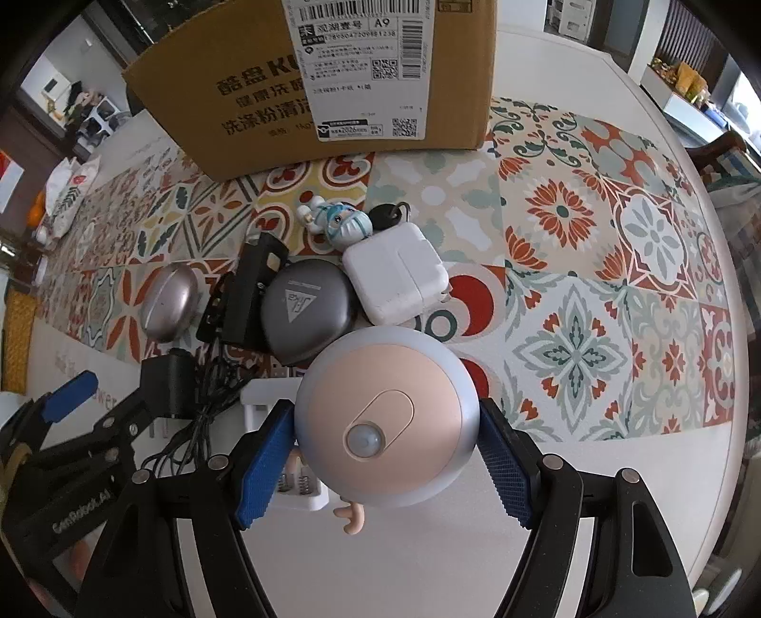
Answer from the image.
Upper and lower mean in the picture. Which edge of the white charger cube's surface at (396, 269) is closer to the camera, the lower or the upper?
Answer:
Lower
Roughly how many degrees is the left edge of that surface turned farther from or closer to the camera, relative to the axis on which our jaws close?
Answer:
8° farther
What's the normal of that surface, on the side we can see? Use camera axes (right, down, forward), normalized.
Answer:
x=-0.15, y=-0.31, z=-0.94
